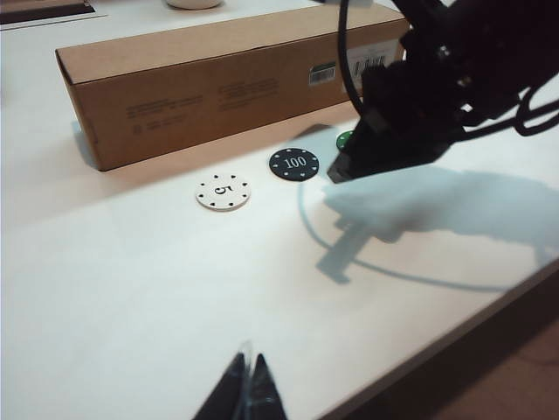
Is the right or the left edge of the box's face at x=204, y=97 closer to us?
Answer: The left edge
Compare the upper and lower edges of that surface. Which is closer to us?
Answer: The upper edge
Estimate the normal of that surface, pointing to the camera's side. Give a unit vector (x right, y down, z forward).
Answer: (0.51, 0.57, -0.64)
